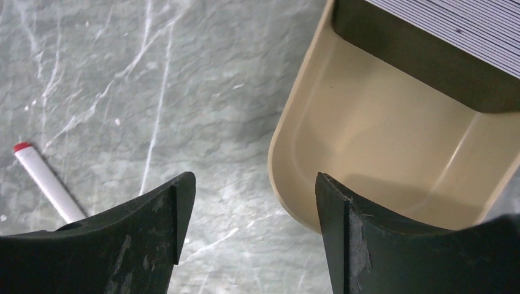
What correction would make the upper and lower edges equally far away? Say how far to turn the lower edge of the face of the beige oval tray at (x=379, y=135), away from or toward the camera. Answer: Turn it toward the camera by 8 degrees.
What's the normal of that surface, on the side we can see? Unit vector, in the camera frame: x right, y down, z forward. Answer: (-0.23, 0.17, -0.96)
